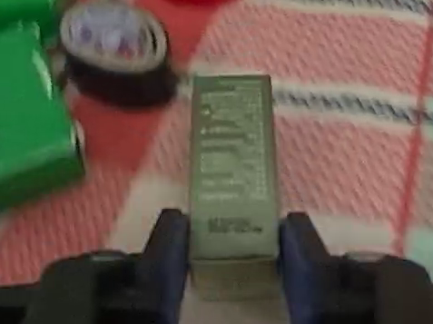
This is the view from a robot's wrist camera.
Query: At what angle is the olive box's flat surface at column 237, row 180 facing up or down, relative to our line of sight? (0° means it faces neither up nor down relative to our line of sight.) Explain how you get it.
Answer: Normal (right, down, forward): x=-0.12, y=-0.65, z=-0.75
Result: up by 39°
